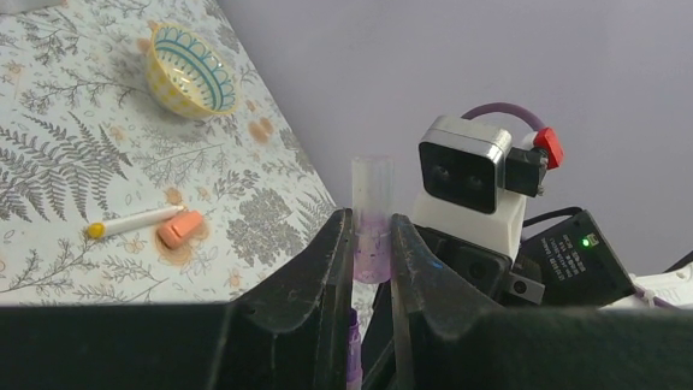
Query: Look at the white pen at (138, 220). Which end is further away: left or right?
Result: Right.
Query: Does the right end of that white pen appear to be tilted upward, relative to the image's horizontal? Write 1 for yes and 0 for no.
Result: 1
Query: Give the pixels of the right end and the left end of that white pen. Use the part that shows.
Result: (184, 208) and (87, 234)
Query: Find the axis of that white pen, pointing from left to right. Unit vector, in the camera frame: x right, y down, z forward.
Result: x=0.34, y=-0.15, z=0.93
